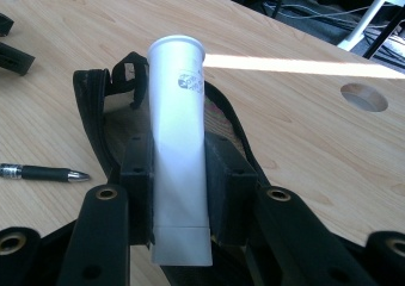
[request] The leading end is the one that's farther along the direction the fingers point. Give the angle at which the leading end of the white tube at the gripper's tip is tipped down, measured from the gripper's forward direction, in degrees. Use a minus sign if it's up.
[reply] -55
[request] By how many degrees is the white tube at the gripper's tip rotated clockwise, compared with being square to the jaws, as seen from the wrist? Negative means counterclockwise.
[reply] 0
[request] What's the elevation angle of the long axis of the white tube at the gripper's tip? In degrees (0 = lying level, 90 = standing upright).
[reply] 20°.
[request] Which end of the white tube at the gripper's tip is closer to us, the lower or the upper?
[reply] Lower.
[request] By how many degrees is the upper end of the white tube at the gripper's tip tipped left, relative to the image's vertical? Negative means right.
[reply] 2
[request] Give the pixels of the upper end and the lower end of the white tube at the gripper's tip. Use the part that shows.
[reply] (174, 36) and (183, 265)
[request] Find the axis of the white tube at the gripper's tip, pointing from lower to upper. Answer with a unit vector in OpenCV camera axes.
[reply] (-0.06, -0.96, 0.29)
